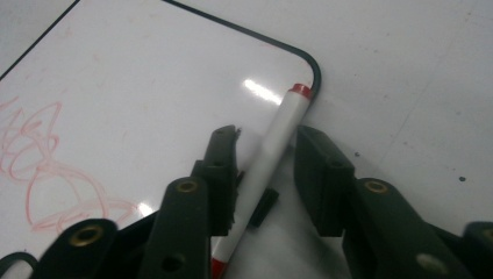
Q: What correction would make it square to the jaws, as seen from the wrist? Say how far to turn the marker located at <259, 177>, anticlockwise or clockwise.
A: turn it anticlockwise by 29°
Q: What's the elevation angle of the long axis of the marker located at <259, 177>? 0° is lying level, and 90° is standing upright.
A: 2°
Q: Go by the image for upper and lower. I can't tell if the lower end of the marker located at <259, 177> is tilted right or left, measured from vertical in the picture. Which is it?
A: left
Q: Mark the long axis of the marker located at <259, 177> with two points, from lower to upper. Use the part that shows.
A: <212, 278> and <301, 84>
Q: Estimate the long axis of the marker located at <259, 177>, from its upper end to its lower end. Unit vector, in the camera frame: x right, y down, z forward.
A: (-0.43, 0.88, -0.21)
